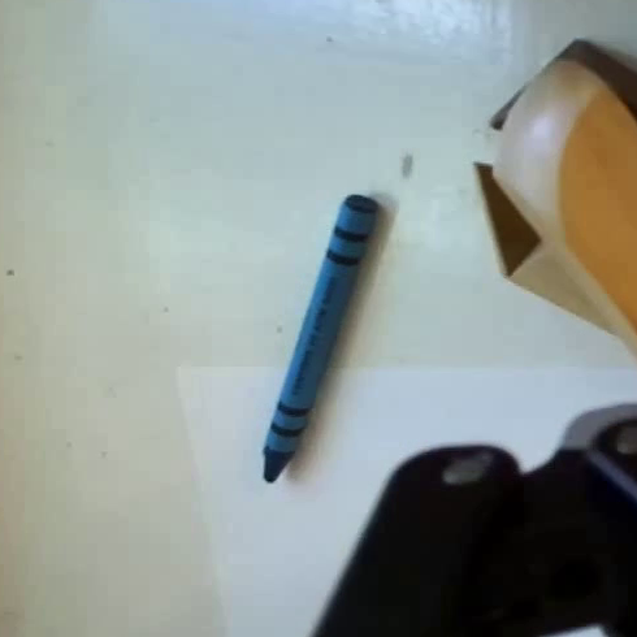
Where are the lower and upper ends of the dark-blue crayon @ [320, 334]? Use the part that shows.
[270, 482] and [366, 194]

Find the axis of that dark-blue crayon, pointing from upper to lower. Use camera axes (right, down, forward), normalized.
(-0.23, 0.84, 0.49)

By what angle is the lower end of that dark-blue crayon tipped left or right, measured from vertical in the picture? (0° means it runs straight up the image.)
Left by 18 deg

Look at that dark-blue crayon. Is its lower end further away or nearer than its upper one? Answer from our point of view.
Further away

